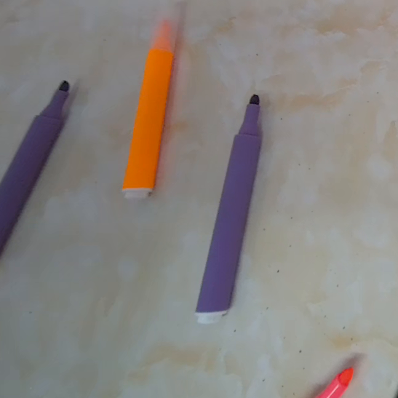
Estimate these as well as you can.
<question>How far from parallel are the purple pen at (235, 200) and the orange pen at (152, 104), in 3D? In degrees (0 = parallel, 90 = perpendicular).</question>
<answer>10 deg</answer>
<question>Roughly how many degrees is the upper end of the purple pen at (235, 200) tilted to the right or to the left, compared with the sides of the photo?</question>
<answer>To the right by 12 deg</answer>
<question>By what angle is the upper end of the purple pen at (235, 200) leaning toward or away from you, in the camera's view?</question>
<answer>Away from me by 3 deg</answer>
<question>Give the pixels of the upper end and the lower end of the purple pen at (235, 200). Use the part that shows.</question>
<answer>(257, 95) and (209, 322)</answer>
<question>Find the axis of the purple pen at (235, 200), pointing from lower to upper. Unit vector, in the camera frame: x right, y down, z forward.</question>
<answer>[0.14, -0.99, 0.05]</answer>
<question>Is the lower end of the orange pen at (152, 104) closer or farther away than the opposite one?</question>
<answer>Closer</answer>
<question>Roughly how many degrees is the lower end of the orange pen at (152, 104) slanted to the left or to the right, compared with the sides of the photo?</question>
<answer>To the left by 10 deg</answer>
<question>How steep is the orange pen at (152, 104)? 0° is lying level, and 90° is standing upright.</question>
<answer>1 deg</answer>
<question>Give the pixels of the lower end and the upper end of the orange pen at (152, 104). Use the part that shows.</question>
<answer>(136, 197) and (168, 17)</answer>
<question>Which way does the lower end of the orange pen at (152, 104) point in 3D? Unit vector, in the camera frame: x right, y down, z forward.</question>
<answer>[-0.03, 0.98, -0.18]</answer>
